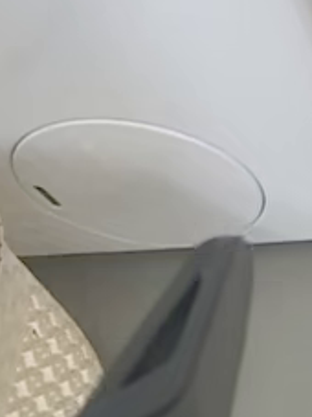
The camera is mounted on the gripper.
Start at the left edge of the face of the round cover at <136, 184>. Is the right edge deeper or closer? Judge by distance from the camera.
Closer.

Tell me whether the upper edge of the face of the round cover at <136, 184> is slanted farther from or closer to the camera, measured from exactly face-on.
Closer.

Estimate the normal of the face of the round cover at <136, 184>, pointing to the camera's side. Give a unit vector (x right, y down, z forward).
[-0.18, 0.87, -0.46]

